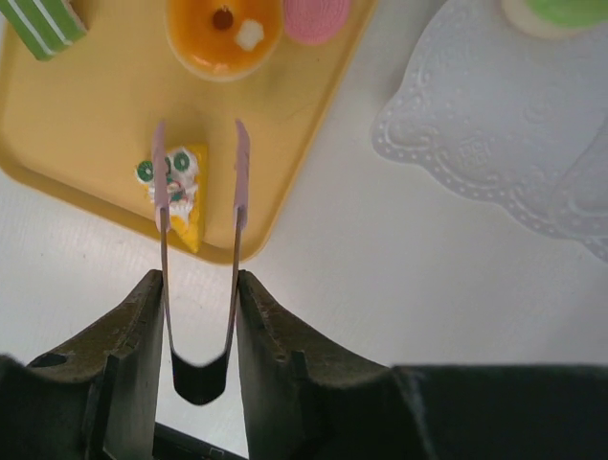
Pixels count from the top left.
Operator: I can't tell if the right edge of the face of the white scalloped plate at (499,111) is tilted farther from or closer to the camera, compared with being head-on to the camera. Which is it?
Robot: Farther from the camera
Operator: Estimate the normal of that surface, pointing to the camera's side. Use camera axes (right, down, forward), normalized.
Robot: (0.08, 0.34, -0.94)
